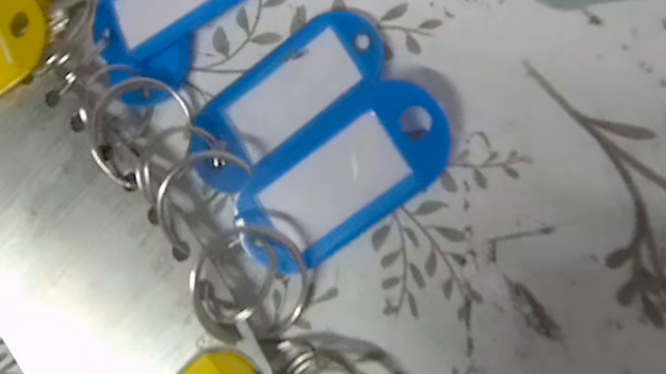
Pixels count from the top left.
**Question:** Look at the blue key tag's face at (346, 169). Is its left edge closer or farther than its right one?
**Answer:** farther

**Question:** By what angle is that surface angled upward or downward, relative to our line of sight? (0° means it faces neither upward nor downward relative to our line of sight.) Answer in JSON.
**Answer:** {"direction": "up", "degrees": 6}

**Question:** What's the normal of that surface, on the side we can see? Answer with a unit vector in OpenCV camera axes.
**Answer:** x=-0.30, y=-0.08, z=-0.95

